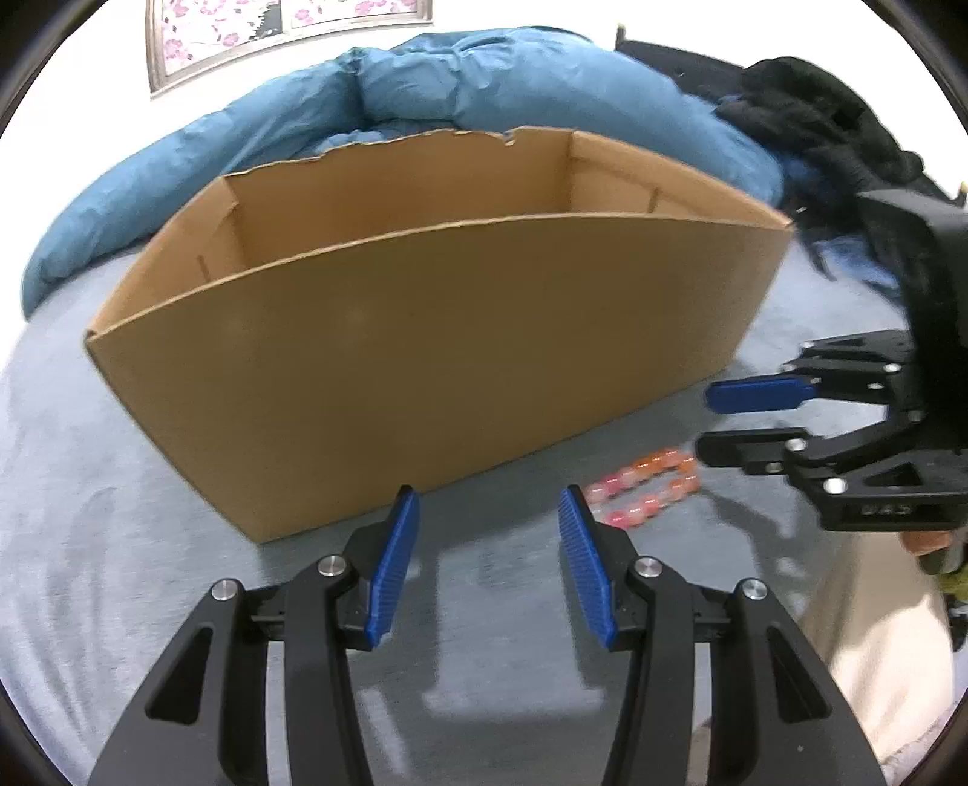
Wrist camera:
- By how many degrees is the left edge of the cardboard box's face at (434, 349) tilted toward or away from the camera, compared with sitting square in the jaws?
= 24 degrees toward
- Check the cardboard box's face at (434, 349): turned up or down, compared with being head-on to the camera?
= Down
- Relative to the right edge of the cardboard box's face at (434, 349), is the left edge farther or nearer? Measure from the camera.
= Nearer
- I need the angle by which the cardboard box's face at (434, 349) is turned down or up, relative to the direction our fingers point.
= 35 degrees down
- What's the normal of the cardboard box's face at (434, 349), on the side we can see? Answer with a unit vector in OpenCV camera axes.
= (0.41, 0.69, -0.60)
